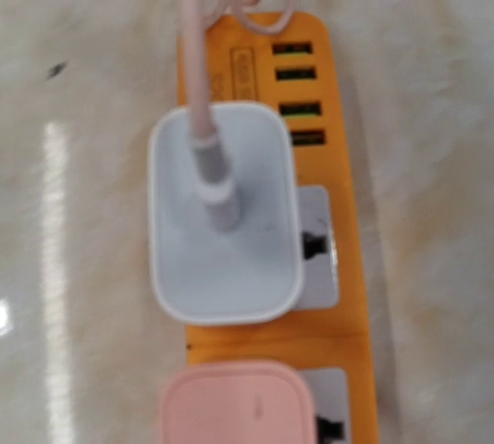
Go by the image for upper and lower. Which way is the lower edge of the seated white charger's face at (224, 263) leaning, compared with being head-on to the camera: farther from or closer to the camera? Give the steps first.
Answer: Normal (right, down, forward): [0.01, -0.23, -0.97]
Result: Closer to the camera
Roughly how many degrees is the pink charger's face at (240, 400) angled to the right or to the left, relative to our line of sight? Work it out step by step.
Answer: Normal (right, down, forward): [0.01, -0.30, -0.95]
Result: 0 deg
